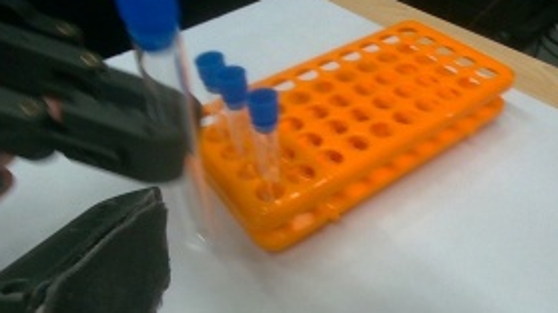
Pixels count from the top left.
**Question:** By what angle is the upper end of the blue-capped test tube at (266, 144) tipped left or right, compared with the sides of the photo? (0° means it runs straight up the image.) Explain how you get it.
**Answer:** Ends: upper (260, 88); lower (272, 199)
Result: Left by 6°

